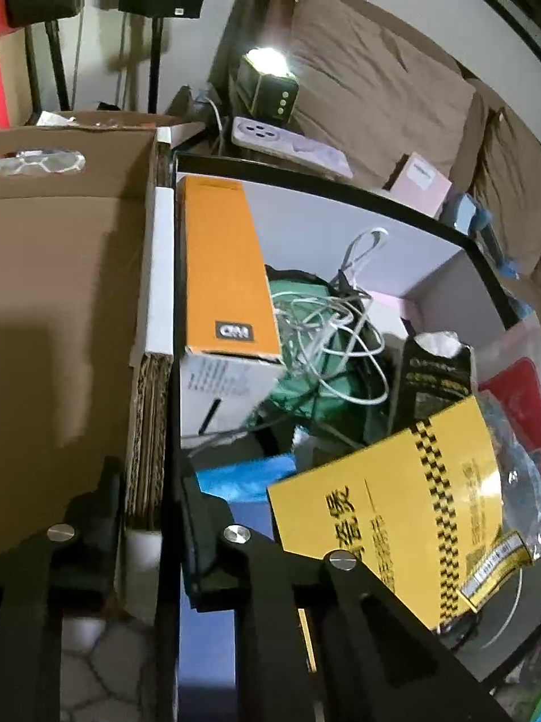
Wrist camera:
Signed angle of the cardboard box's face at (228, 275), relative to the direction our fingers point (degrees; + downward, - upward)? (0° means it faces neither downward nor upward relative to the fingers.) -45
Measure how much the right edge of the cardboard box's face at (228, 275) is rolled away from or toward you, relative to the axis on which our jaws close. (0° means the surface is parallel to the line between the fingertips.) away by 3 deg
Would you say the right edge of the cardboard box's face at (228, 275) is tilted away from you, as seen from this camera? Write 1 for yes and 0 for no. 1
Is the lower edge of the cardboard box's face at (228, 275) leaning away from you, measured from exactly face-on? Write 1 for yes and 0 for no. 0
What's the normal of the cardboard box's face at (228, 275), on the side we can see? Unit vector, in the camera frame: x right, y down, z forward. (0.34, -0.54, -0.77)
